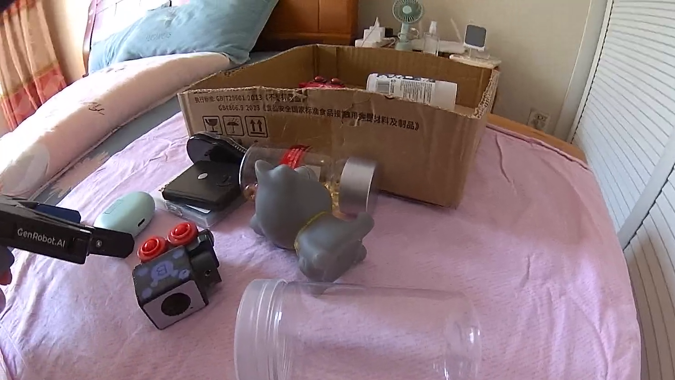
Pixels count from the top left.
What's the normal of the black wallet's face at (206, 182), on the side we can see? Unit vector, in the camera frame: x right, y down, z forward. x=-0.05, y=-0.81, z=-0.58
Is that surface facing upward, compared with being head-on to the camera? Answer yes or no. Yes.
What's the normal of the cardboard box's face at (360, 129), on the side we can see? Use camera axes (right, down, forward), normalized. x=-0.41, y=0.49, z=-0.77
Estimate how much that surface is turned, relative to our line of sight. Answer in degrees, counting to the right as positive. -23
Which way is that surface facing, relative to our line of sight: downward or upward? Down.
